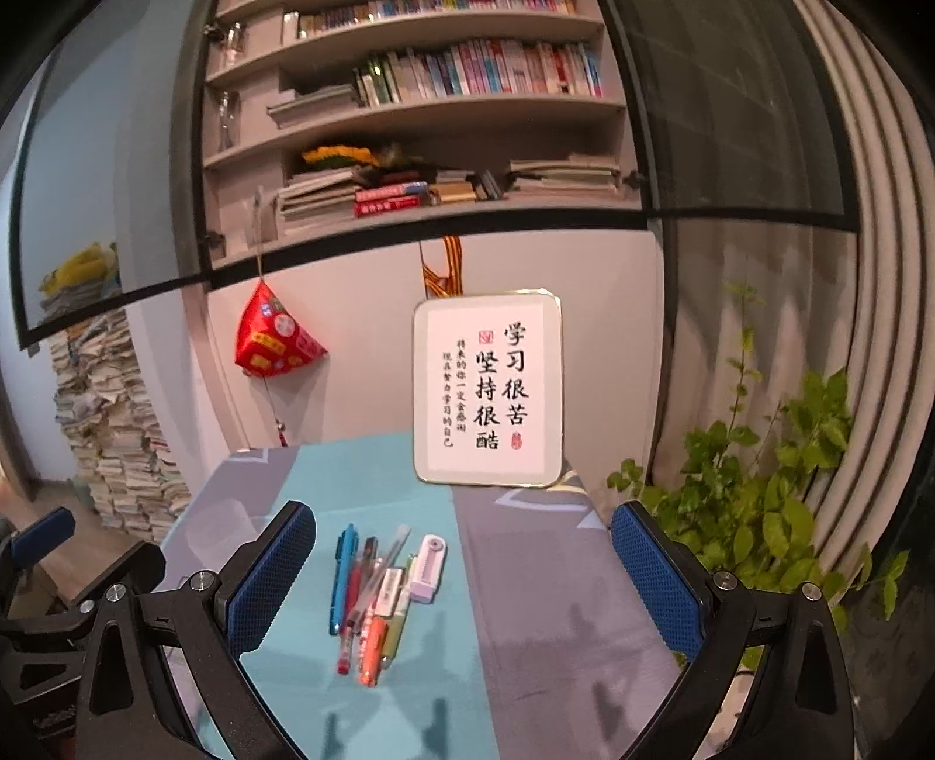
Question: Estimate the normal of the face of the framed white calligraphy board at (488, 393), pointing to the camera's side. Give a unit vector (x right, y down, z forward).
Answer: x=-0.24, y=-0.06, z=-0.97

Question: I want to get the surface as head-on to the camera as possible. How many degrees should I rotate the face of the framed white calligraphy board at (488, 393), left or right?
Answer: Turn it right by 10°

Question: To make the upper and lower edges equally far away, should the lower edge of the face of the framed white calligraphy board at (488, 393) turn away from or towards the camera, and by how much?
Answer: Turn it away from the camera by 1°

